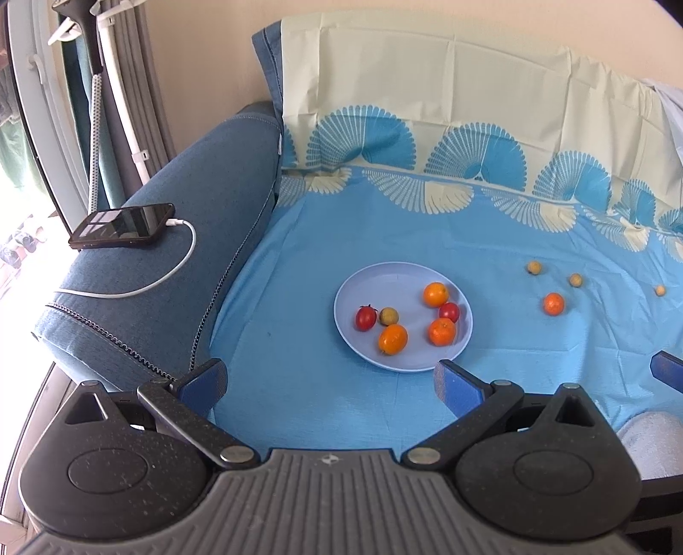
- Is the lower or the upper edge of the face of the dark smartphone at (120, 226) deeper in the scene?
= Upper
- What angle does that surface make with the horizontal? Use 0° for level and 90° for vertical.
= 3°
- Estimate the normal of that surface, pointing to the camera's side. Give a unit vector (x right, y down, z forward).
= (0.05, -0.70, -0.72)
